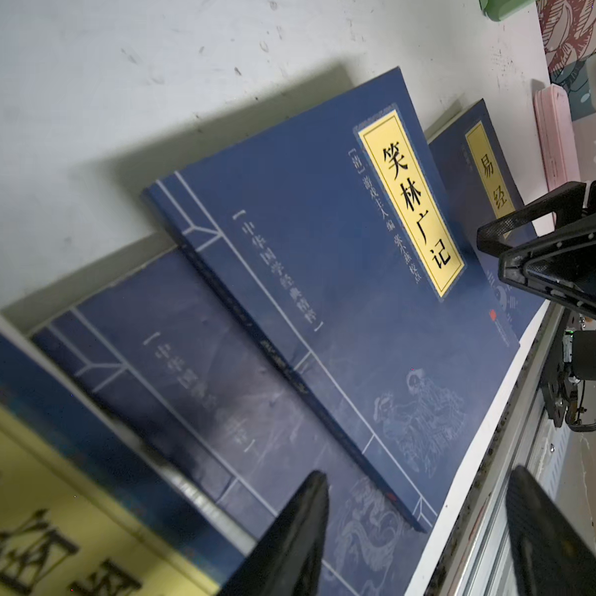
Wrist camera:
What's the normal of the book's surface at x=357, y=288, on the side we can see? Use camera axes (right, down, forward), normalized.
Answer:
(0.49, -0.04, -0.87)
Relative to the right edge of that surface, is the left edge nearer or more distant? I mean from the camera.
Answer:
nearer
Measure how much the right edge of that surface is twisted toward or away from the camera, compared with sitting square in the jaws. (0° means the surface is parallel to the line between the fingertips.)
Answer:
48 degrees away
